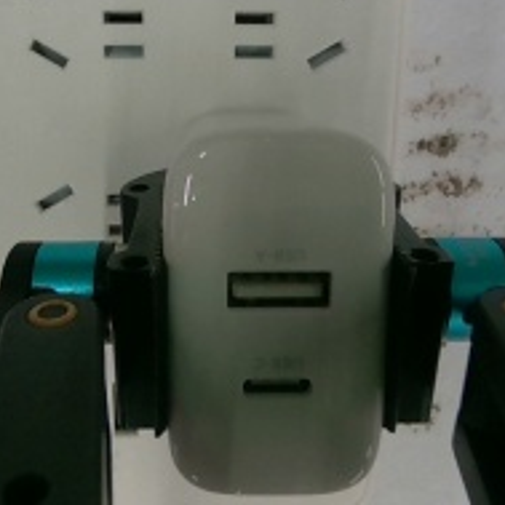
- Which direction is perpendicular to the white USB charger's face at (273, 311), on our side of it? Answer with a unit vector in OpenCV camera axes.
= (0.10, 0.26, -0.96)
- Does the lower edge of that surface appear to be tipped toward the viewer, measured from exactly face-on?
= no
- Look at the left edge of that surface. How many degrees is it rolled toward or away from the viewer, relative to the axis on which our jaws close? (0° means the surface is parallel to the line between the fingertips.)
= 0°
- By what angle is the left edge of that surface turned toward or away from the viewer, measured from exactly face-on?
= toward by 8°
